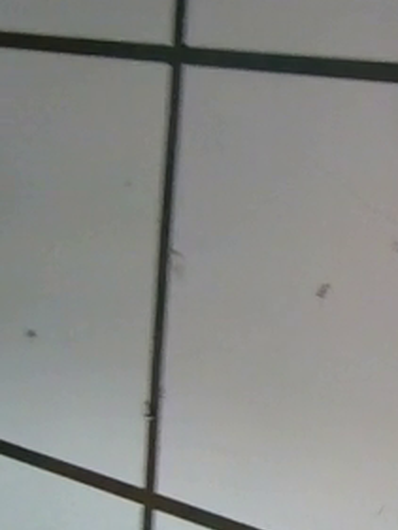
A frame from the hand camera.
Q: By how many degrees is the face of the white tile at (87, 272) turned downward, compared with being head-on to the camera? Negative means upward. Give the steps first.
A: Normal (right, down, forward): x=-0.75, y=0.01, z=-0.67
Result: 3
